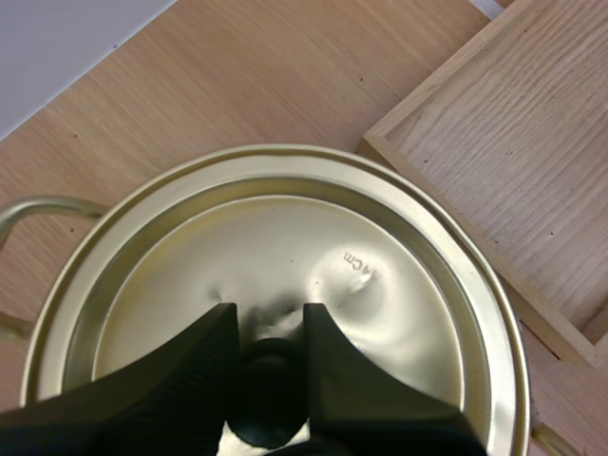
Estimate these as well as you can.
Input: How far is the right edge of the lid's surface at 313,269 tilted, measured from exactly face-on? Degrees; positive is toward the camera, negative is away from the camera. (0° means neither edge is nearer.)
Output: 1
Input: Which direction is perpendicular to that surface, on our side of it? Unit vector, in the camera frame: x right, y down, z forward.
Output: (-0.04, -0.11, -0.99)
